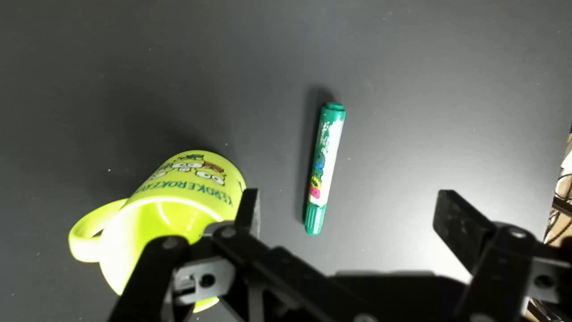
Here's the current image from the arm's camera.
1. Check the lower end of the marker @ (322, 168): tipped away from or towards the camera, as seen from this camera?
away
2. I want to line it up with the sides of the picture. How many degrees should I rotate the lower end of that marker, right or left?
turn it right by 10 deg
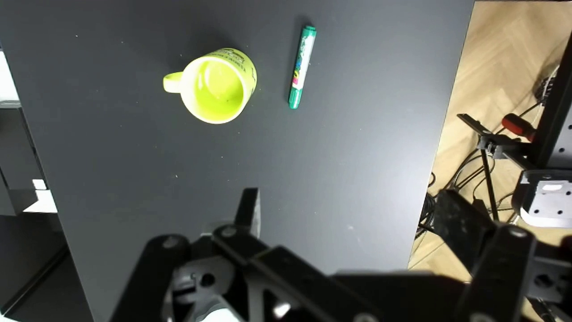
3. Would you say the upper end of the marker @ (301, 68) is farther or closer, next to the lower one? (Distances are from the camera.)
closer
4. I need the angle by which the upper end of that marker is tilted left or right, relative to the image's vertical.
right by 11 deg
